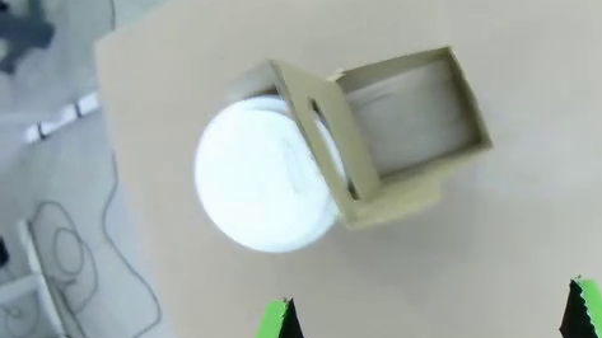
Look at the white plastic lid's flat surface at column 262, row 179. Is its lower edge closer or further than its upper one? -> Further.
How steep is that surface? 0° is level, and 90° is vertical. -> 10 degrees.
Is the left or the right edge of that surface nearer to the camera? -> Right.
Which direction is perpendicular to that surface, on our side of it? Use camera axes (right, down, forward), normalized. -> x=-0.21, y=0.21, z=-0.96
